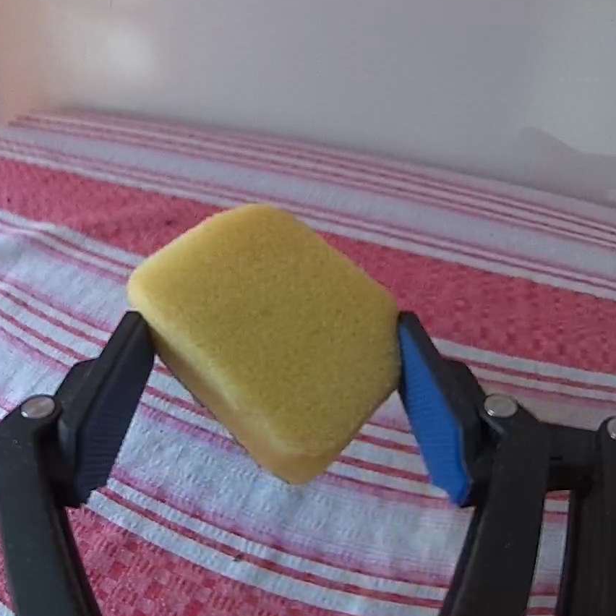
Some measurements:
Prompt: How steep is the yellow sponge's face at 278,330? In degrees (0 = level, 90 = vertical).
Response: 17 degrees

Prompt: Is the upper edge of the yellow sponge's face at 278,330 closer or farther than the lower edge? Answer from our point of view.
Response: farther

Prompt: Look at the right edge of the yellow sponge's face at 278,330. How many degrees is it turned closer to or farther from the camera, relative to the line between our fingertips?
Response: 4 degrees farther

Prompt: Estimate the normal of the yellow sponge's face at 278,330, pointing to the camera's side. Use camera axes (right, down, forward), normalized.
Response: [0.17, -0.40, -0.90]

